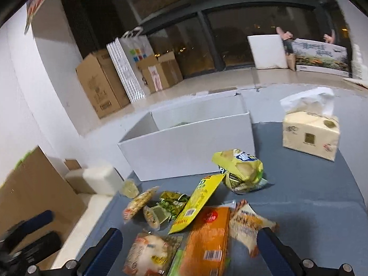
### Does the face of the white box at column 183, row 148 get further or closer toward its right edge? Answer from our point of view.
Closer

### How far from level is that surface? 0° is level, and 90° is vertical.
90 deg

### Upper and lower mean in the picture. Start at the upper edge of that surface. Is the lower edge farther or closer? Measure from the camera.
Farther

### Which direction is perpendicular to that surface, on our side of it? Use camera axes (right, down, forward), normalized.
[-0.19, 0.49, -0.85]

